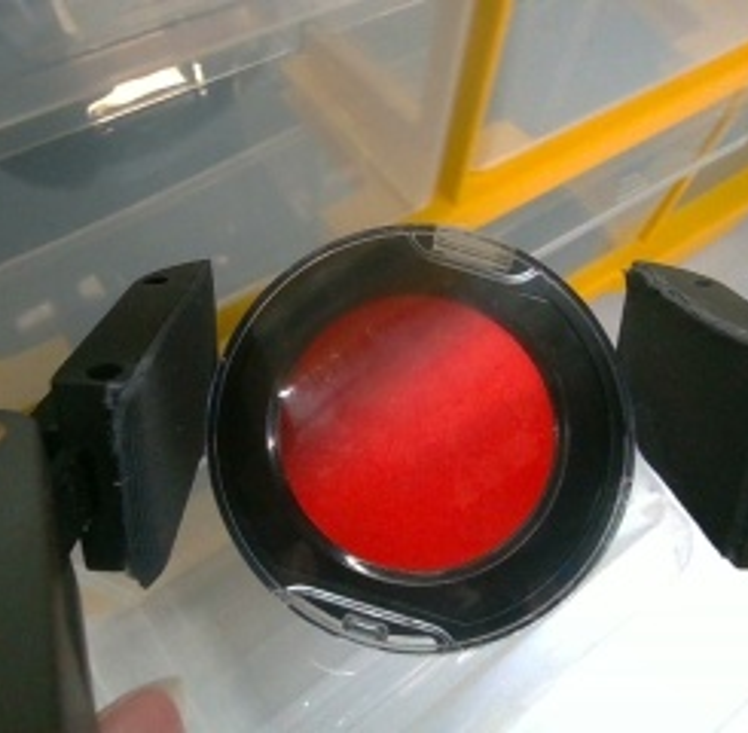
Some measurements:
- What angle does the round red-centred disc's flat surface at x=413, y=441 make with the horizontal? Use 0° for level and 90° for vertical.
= 17 degrees
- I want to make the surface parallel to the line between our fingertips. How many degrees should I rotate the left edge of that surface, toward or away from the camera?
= turn it away from the camera by 1 degree
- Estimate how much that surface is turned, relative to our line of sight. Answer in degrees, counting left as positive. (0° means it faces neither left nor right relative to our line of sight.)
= -4
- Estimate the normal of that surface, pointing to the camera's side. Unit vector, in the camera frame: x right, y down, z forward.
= (0.02, -0.19, -0.98)
